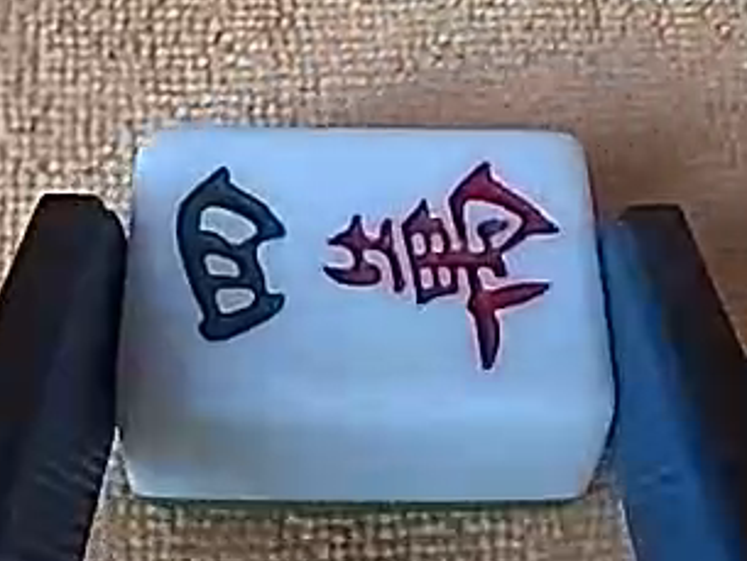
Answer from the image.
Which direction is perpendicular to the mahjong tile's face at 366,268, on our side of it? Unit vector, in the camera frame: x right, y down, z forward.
x=0.08, y=-0.41, z=-0.91
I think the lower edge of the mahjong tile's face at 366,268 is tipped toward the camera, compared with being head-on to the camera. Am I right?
Yes.
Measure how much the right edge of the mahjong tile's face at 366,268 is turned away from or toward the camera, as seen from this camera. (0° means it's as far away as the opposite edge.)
Away by 5°.
